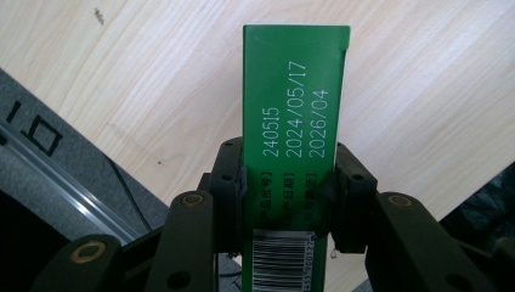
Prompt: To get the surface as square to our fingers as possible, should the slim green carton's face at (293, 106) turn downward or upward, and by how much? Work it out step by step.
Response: Normal (right, down, forward): (-0.05, 0.25, -0.97)
Fingers: (0.00, -0.30, 0.95)
Result: turn it downward by 3°

